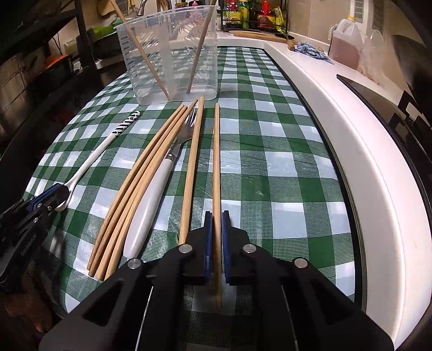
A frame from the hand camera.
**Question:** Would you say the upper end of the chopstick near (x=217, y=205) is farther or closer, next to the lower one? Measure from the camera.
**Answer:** farther

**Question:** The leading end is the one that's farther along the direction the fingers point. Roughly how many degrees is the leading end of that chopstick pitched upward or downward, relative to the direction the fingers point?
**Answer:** 38 degrees up

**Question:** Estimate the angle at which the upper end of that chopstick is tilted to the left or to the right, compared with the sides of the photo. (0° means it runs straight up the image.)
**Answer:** 1 degree left

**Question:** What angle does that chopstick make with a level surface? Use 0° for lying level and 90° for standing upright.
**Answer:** 1 degree

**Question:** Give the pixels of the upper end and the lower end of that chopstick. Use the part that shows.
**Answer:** (x=215, y=103) and (x=218, y=307)

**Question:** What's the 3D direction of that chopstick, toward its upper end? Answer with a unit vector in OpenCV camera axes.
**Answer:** (-0.01, -0.80, 0.60)

